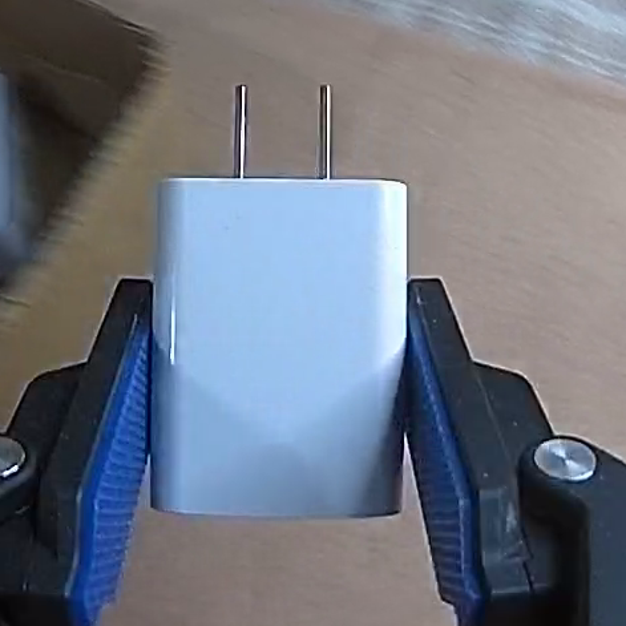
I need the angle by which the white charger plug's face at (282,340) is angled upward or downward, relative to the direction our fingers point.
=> upward by 30°
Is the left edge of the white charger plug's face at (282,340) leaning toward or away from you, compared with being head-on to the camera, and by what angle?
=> 0°
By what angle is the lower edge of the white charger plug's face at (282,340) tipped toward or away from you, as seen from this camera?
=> away from me by 2°
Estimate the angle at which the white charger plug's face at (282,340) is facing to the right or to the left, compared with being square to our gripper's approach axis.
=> to the left by 1°
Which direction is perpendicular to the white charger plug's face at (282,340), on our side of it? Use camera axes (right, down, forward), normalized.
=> (0.03, 0.01, -1.00)
